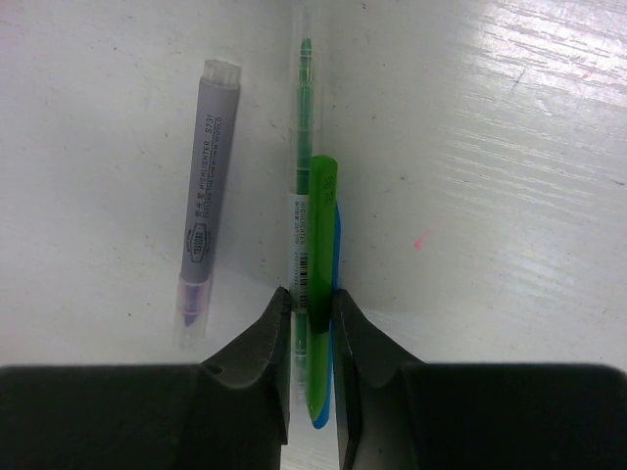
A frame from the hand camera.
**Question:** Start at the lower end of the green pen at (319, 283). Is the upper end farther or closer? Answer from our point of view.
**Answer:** closer

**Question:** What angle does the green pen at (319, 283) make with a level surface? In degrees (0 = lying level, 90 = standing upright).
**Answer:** 6 deg

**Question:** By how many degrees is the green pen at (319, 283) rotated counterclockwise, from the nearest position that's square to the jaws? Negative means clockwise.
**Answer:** -3

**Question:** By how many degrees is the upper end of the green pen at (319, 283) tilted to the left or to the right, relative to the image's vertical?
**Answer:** 2 deg right

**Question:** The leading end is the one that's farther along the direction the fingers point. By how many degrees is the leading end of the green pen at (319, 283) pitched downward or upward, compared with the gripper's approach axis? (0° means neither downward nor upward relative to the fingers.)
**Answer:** 64 deg up

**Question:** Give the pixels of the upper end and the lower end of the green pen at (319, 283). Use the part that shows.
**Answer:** (324, 156) and (314, 420)

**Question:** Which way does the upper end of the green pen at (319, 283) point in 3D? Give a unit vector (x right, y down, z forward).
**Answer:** x=0.03, y=-0.93, z=-0.36

